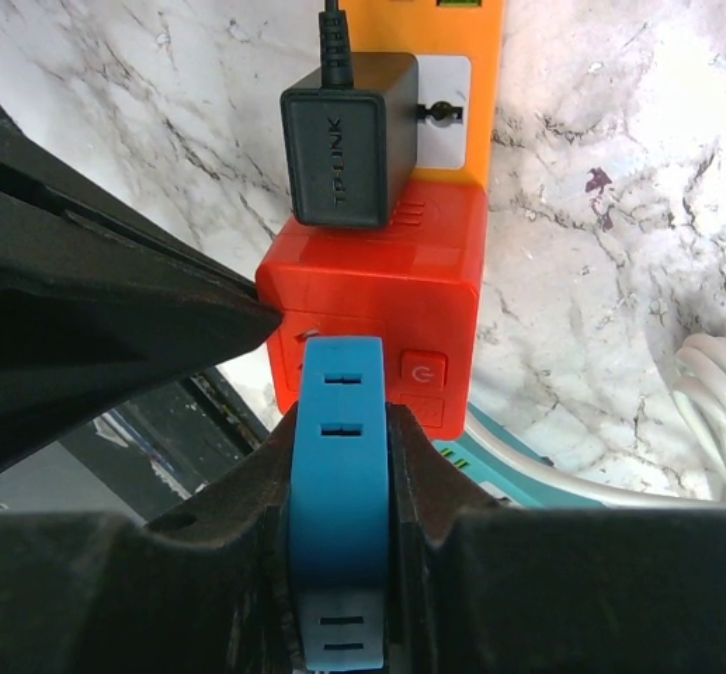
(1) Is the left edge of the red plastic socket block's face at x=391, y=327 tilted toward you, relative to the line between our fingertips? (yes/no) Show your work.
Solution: Normal (right, down, forward): (-0.22, 0.62, -0.76)
Line between the fingertips: (1.00, -0.02, -0.04)
Result: No
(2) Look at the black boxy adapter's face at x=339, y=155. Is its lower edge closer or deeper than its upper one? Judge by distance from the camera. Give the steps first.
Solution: Normal (right, down, forward): (-0.21, 0.59, -0.78)
Result: Deeper
